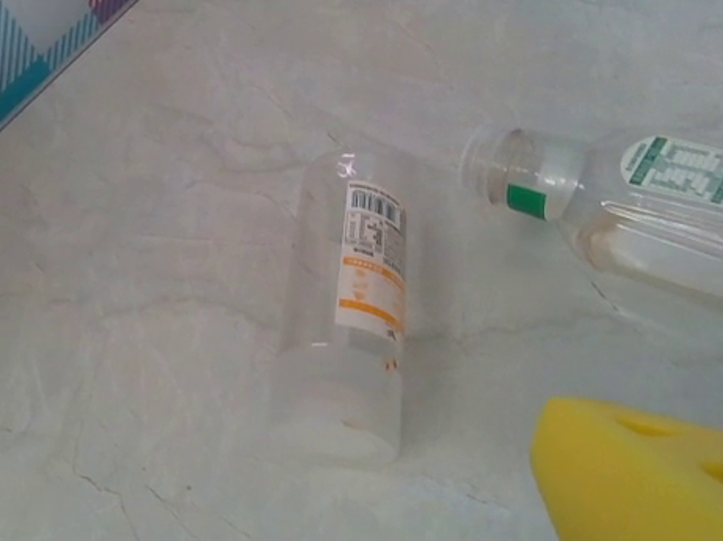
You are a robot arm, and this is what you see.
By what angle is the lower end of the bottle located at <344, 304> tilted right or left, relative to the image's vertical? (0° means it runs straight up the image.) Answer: 5° left
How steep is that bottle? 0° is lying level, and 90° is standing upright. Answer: 2°
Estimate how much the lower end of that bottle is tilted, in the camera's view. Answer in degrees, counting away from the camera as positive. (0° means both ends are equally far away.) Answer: -29
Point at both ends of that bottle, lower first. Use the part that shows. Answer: <330, 465> and <357, 152>
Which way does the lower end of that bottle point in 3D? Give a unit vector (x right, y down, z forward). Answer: (-0.07, 0.86, -0.51)
